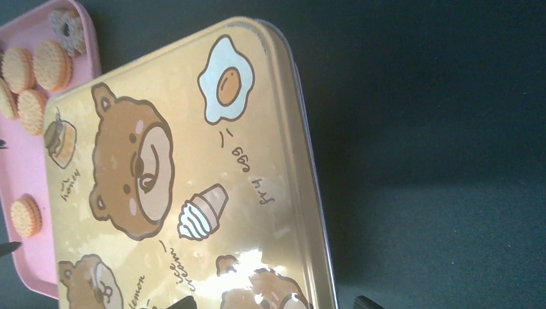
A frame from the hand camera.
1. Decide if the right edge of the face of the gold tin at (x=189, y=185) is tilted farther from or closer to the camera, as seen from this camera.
Closer
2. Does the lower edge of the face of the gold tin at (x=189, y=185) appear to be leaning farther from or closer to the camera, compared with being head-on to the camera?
Farther
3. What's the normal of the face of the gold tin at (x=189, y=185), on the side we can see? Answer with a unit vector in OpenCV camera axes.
[-0.44, 0.08, -0.90]
